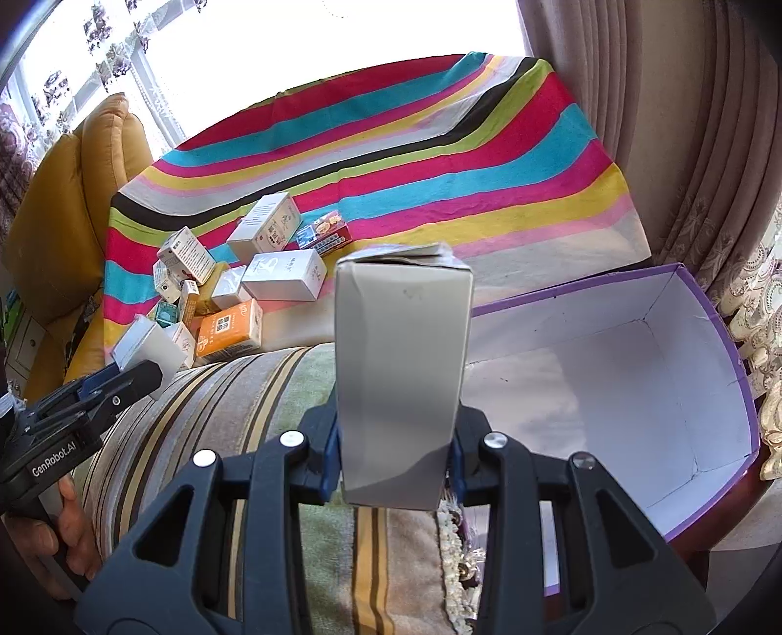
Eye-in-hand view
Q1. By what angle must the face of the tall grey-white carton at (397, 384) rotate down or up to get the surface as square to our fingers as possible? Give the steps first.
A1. Normal (right, down, forward): x=-0.07, y=0.25, z=-0.97
Fingers: x=0.01, y=-0.30, z=0.95
Result: Turn it 3 degrees down

